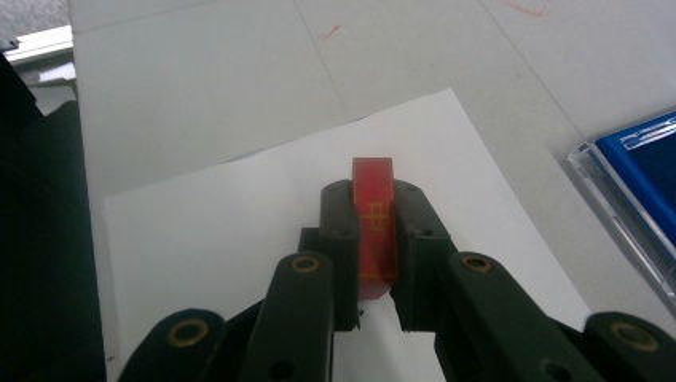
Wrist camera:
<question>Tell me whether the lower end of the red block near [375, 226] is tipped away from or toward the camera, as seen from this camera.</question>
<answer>toward the camera</answer>
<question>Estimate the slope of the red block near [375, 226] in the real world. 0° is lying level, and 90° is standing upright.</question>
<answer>4 deg</answer>
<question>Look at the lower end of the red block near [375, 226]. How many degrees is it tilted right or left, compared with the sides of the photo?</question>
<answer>6 deg right</answer>
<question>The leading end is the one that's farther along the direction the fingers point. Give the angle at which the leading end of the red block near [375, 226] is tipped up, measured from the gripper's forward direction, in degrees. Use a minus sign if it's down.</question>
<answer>44</answer>
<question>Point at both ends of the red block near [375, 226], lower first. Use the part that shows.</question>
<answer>[382, 298] and [369, 157]</answer>
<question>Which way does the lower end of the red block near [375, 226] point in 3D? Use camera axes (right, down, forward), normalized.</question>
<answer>(0.04, 0.88, -0.47)</answer>
